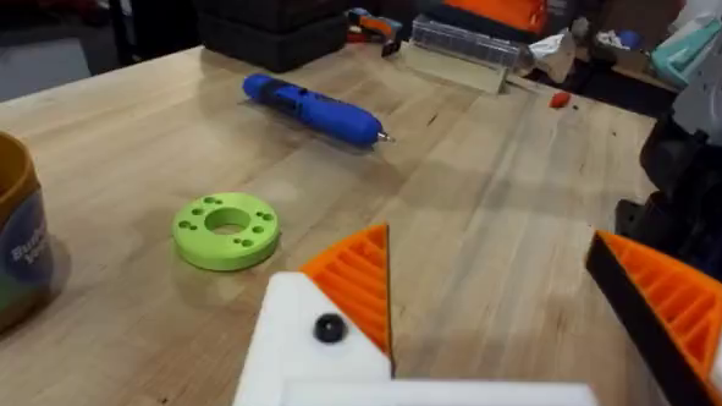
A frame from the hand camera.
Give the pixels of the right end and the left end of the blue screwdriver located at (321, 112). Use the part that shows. (393, 141) and (244, 80)
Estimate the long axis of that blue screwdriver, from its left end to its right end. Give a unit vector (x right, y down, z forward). x=0.84, y=0.40, z=-0.37
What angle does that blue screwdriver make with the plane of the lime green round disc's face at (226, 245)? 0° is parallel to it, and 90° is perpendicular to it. 0 degrees
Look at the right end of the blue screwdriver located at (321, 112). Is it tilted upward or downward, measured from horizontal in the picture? Down
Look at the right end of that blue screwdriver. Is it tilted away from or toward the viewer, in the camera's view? Toward
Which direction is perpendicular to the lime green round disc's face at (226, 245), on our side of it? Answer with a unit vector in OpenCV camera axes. x=0.12, y=-0.80, z=-0.59
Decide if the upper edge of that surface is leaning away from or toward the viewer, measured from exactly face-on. Away
